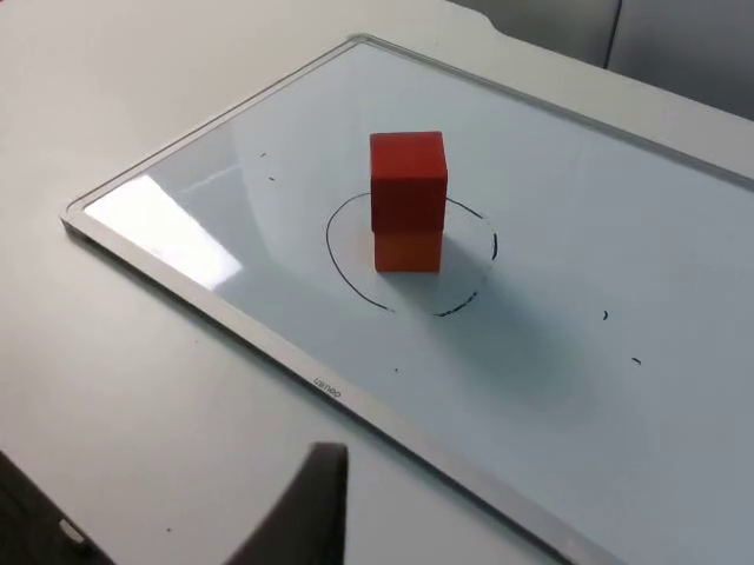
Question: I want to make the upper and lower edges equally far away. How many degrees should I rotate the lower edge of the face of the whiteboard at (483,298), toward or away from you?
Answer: Turn it 44 degrees away from me

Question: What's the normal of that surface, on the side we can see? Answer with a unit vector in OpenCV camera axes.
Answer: (0.00, -0.70, -0.71)

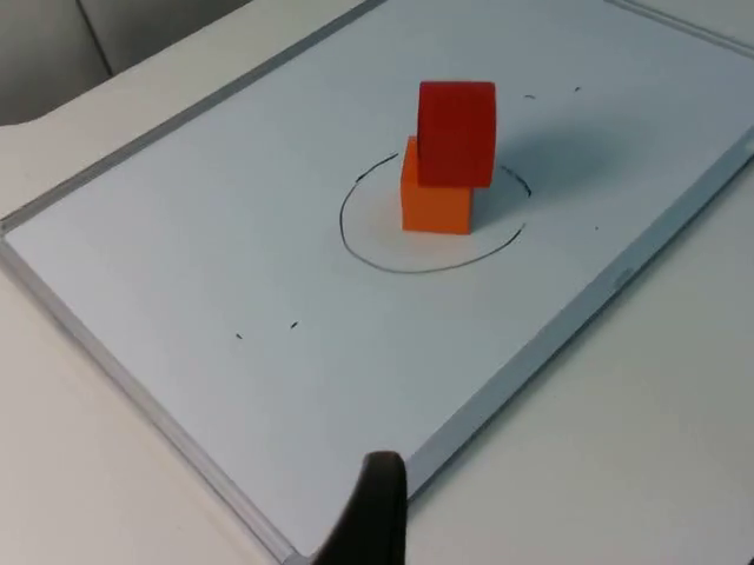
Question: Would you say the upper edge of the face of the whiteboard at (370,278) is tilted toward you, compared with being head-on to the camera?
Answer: No

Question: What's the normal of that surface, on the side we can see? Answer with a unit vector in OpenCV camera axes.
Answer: (-0.08, -0.63, -0.77)

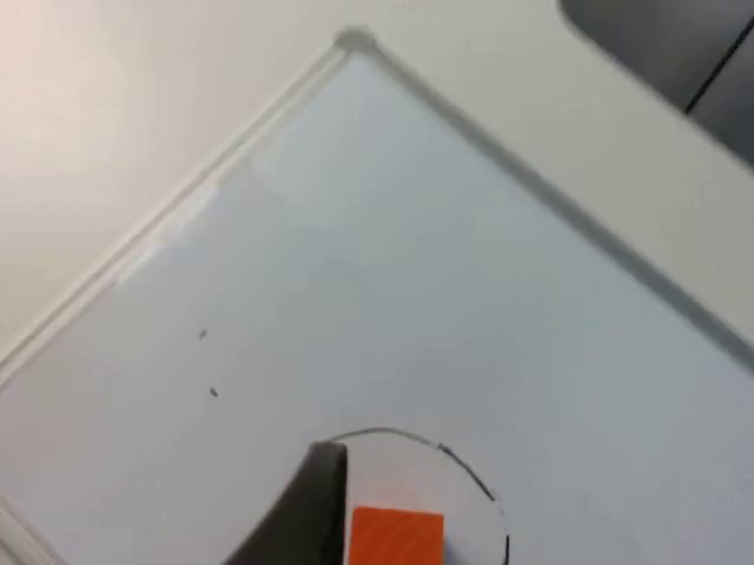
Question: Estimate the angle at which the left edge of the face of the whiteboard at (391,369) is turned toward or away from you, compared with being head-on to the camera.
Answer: 4 degrees toward

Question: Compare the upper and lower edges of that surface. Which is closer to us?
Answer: Lower

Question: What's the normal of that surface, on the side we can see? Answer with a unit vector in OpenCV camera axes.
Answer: (0.05, -0.32, -0.95)

